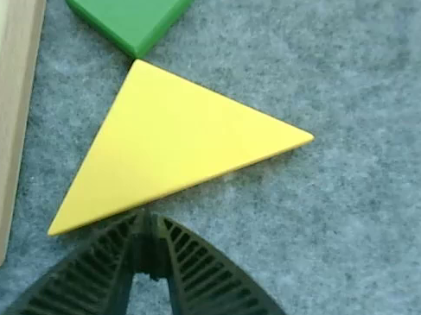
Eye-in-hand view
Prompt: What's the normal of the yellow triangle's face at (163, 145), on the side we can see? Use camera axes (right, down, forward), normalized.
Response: (0.09, -0.17, -0.98)

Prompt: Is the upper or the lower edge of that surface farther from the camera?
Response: Upper.

